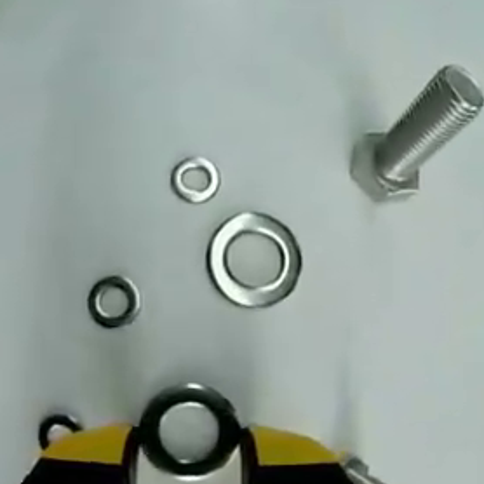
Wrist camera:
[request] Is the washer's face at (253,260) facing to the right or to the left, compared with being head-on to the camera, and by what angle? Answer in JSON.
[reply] {"direction": "right", "degrees": 11}
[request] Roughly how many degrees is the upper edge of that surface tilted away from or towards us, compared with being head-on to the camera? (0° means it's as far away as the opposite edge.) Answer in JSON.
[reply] {"direction": "away", "degrees": 14}
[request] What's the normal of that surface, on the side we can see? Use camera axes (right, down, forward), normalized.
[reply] [0.16, -0.29, -0.94]
